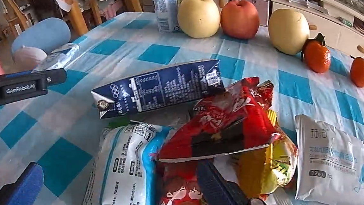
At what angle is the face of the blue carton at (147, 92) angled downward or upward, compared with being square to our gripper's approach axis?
Down by 4 degrees
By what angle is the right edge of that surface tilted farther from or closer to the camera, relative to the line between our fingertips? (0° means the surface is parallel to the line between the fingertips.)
Closer by 1 degree
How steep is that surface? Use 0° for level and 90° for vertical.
64 degrees
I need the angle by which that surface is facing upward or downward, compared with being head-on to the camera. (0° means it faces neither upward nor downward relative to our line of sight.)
Down by 14 degrees
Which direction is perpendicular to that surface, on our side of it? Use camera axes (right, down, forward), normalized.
[0.28, 0.29, -0.91]
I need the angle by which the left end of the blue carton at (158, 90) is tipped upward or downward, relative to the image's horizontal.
Down by 13 degrees
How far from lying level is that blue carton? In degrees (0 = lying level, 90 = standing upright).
0 degrees
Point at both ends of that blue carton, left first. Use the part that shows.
(94, 105) and (222, 75)
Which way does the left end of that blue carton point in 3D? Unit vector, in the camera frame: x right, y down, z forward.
[-0.95, 0.23, -0.21]
